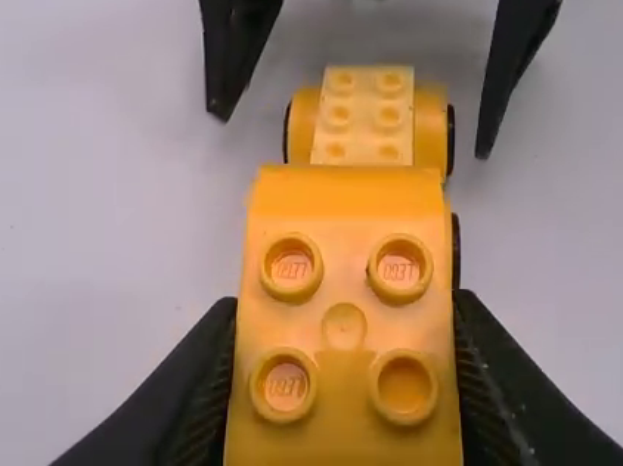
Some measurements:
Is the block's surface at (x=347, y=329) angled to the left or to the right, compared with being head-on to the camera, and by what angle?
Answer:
left by 4°
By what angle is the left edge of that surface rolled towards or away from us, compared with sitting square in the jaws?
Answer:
away by 5°
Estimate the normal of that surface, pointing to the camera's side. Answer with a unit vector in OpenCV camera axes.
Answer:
[-0.13, -0.28, -0.95]
